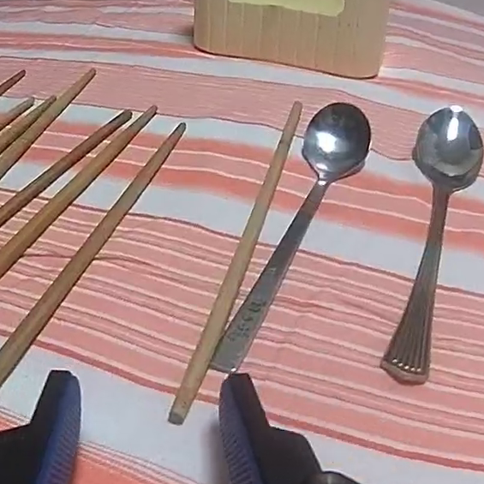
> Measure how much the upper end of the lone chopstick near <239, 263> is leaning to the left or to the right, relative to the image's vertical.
Right by 21 degrees.
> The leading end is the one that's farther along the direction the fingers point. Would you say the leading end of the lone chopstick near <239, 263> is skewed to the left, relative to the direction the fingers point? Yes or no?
No.
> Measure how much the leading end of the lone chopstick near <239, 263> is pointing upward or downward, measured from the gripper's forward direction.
Up by 22 degrees.
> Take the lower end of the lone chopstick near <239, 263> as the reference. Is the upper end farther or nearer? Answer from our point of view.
Farther.
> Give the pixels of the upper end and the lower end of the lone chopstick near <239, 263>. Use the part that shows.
<298, 101> and <174, 423>
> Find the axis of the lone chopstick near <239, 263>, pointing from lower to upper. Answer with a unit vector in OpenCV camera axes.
[0.22, -0.56, 0.80]
